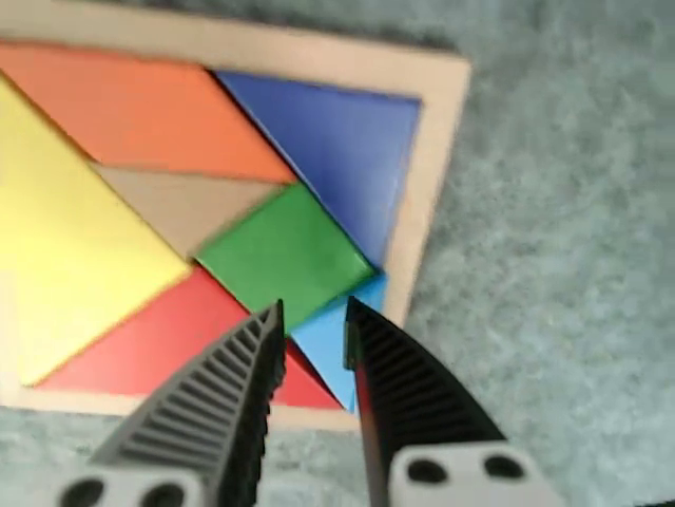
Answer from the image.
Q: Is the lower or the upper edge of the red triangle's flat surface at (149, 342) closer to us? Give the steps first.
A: Normal (right, down, forward): [0.06, 0.49, -0.87]
Result: Upper
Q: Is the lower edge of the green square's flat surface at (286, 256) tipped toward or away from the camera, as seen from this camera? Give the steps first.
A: Normal (right, down, forward): [0.08, 0.46, -0.88]
Result: Away
